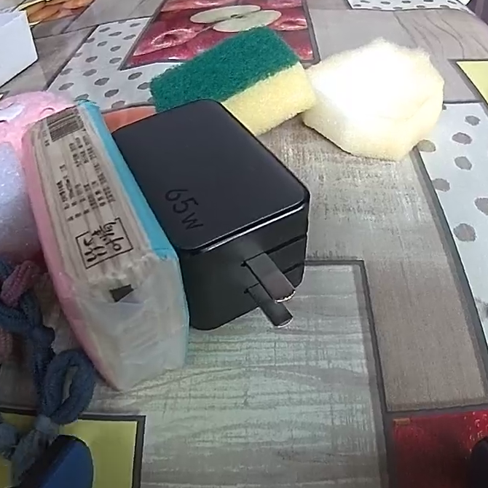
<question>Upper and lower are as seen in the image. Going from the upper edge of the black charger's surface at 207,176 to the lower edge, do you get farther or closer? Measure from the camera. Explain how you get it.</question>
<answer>Normal (right, down, forward): x=-0.05, y=-0.65, z=-0.76
Result: closer</answer>
